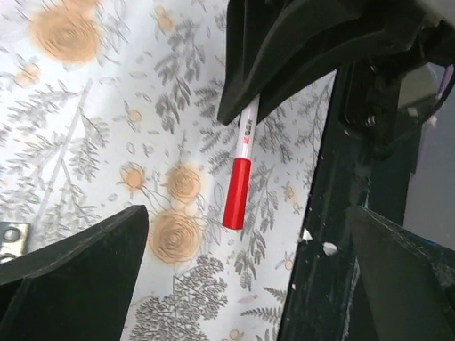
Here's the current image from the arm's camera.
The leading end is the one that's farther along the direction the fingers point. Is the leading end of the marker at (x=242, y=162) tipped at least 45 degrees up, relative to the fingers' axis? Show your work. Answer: Ends: upper (x=251, y=95); lower (x=232, y=229)
Axis, lower to upper (right, down, forward): (0.15, -0.98, 0.16)
Fingers: (0.05, -0.77, 0.64)
Result: Nope
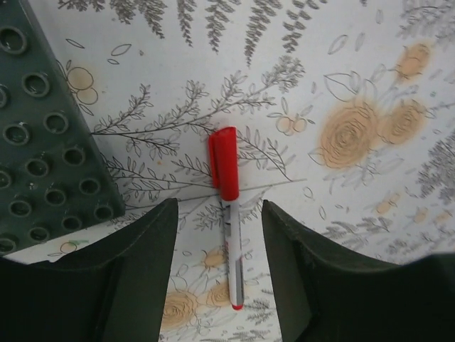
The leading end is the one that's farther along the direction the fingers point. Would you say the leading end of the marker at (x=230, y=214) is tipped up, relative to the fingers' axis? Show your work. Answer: Ends: upper (x=220, y=128); lower (x=241, y=309)
Axis, lower to upper (right, down, forward): (-0.09, -0.84, -0.54)
Fingers: (-0.01, -0.76, 0.65)
Result: Yep
